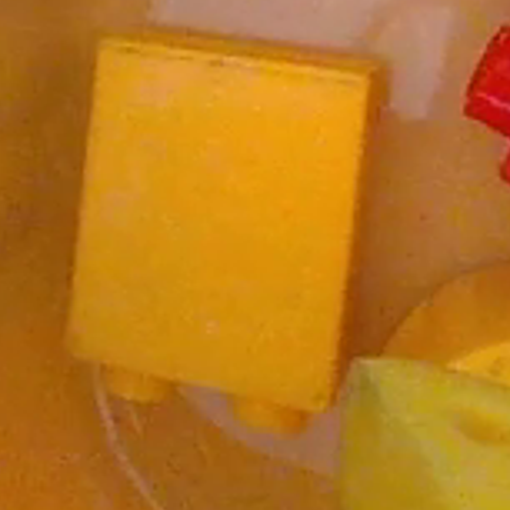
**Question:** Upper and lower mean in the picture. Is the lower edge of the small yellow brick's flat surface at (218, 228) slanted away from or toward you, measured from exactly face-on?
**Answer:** away

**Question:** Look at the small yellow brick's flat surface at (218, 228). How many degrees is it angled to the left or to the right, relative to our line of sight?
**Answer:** left by 11 degrees

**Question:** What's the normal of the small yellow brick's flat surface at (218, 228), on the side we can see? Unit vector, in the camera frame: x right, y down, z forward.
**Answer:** x=-0.17, y=0.20, z=-0.97

